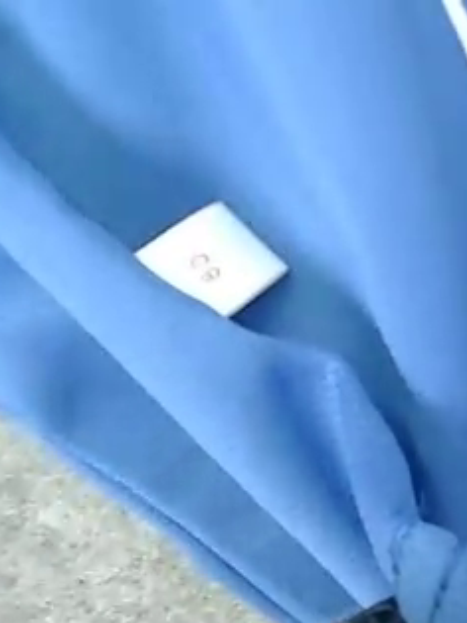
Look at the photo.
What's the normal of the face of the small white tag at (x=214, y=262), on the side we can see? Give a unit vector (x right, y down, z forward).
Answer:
(-0.06, -0.15, -0.99)
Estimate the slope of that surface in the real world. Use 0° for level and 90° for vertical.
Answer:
27°
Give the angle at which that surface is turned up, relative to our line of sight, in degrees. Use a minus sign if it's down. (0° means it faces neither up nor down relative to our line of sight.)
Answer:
12
